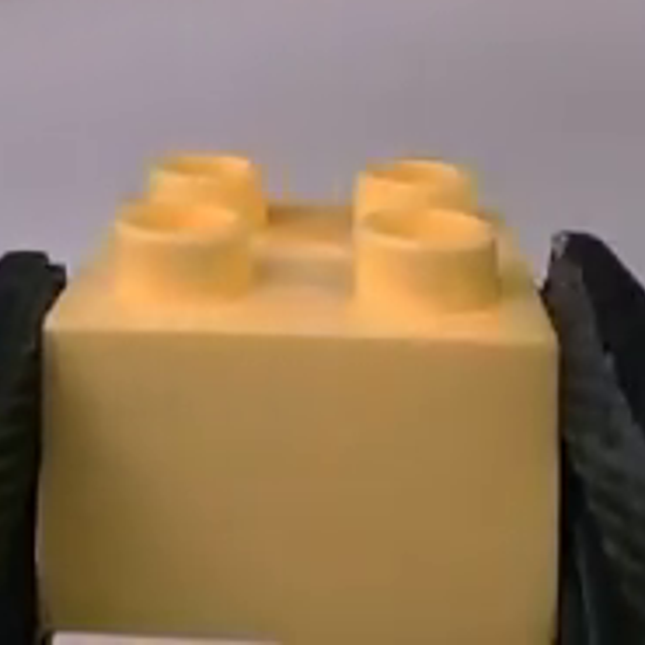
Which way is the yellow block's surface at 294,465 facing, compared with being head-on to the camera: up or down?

down

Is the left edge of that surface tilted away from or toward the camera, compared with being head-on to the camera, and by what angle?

away by 2°

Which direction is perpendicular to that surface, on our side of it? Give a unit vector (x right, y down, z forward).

(-0.01, 0.34, -0.94)

